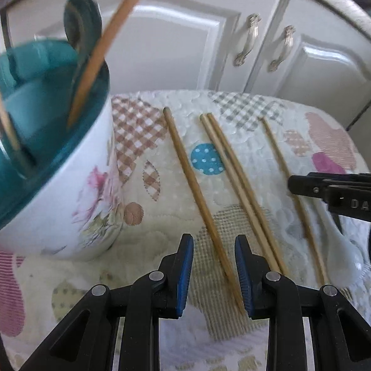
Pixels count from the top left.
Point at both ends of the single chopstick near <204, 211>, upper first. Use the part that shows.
<164, 107> and <246, 313>
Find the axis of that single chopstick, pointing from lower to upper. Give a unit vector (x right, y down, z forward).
[-0.31, -0.85, 0.43]
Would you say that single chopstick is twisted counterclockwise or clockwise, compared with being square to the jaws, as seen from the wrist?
CCW
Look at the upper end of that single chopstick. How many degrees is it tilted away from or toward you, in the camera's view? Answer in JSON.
{"direction": "away", "degrees": 23}
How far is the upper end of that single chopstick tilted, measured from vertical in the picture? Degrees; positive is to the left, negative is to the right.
22
